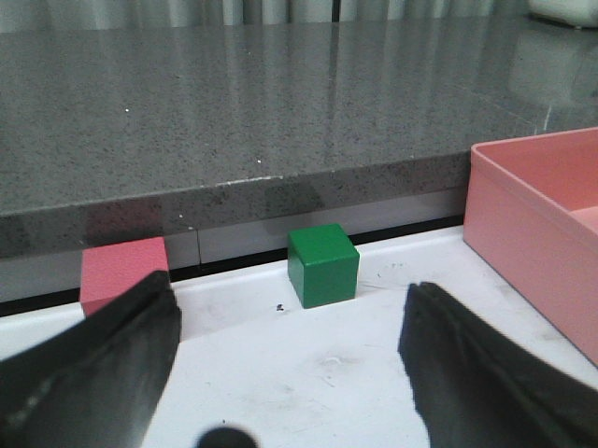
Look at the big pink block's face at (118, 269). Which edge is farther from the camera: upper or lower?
upper

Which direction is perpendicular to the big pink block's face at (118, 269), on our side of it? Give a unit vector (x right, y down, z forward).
(0.02, -0.82, -0.57)

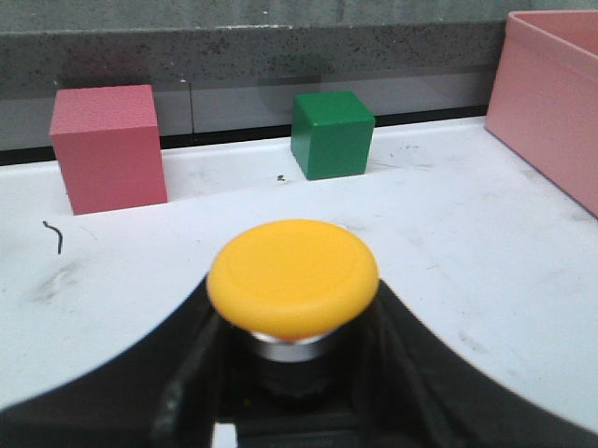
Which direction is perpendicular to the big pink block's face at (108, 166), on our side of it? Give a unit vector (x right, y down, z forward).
(0.30, 0.65, -0.70)

